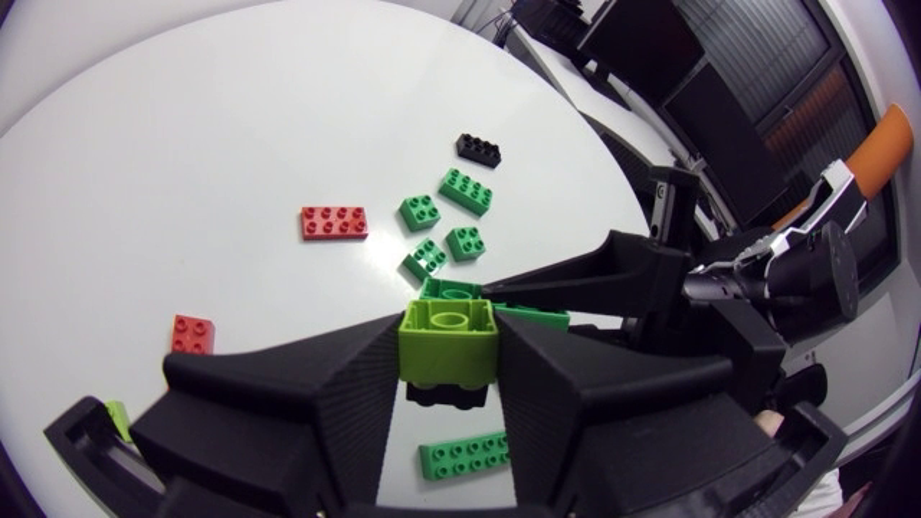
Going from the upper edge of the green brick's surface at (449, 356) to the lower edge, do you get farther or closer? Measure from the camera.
Farther
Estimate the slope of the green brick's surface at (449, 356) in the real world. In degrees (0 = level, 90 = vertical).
49°
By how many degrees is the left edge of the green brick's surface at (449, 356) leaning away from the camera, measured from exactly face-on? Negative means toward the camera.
0
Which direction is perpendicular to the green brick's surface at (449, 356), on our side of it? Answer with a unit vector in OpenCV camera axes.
[0.04, 0.22, -0.98]
